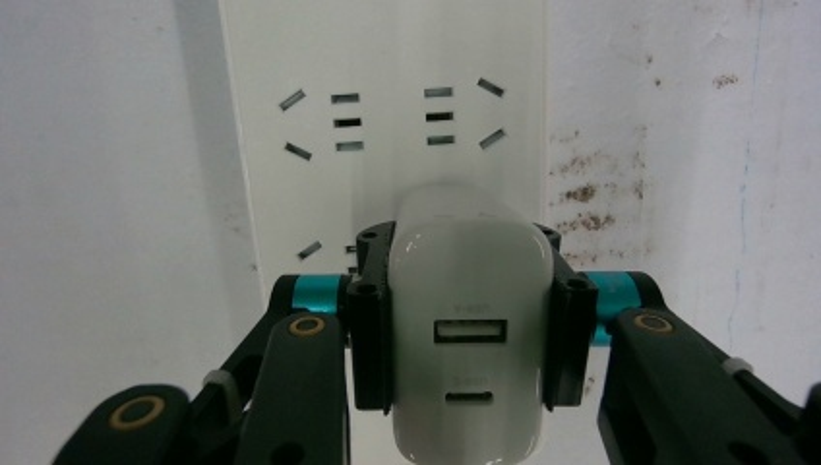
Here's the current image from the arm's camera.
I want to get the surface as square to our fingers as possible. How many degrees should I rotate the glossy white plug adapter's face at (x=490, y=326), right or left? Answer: turn it left by 1°
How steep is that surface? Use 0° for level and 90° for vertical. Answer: 0°
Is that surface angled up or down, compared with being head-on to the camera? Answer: down
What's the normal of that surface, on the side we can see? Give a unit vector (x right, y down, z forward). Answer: (0.03, 0.22, -0.98)
